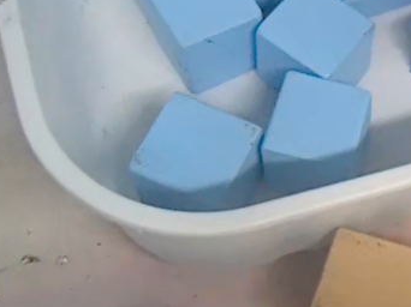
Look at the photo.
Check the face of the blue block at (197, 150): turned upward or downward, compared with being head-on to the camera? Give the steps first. Normal (right, down, forward): x=-0.17, y=-0.39, z=-0.91
Result: upward
